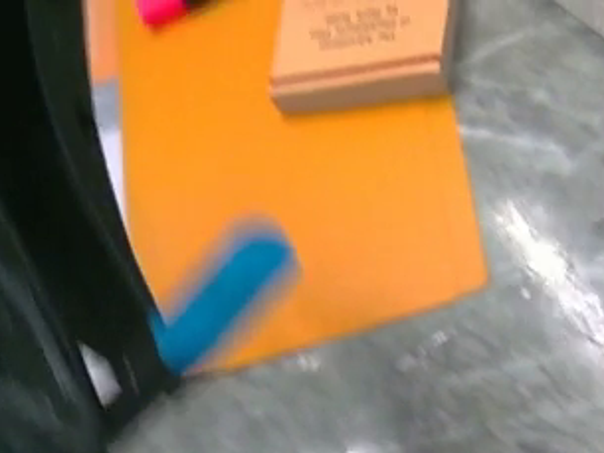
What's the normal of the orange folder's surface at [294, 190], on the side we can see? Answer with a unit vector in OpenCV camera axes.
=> (-0.44, -0.44, -0.78)
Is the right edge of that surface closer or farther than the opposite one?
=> Closer
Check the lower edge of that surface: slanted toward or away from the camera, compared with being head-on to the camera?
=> Toward
